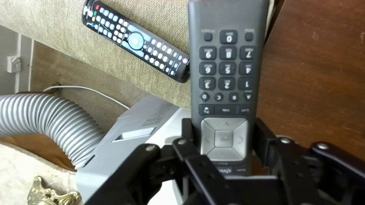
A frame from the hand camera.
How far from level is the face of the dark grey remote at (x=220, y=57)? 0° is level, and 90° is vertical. 8°
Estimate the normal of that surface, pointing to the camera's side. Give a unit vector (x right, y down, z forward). (-0.11, 0.32, -0.94)
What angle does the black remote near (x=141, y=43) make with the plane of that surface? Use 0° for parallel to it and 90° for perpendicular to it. 2°
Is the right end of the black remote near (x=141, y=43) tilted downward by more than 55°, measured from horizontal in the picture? no
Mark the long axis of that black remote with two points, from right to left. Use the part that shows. (x=191, y=73) and (x=82, y=8)
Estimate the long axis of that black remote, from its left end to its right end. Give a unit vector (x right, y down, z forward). (0.86, 0.51, 0.04)
